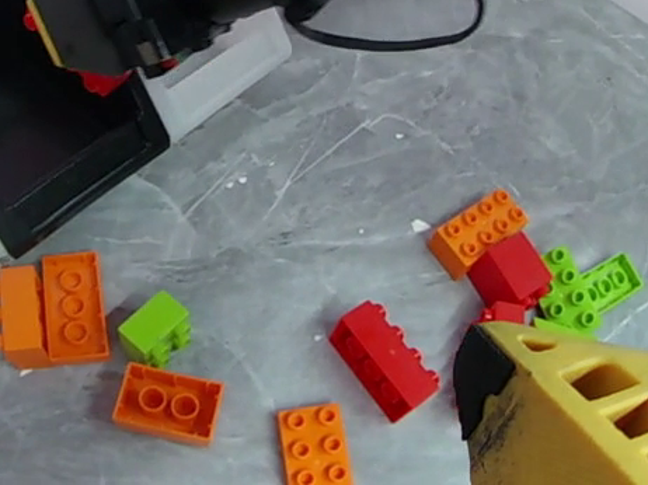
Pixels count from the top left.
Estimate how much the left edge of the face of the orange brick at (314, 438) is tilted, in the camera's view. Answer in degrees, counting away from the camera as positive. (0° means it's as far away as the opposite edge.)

-10

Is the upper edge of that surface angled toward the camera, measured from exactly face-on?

no

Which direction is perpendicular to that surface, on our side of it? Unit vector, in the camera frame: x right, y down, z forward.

x=0.17, y=-0.52, z=-0.84

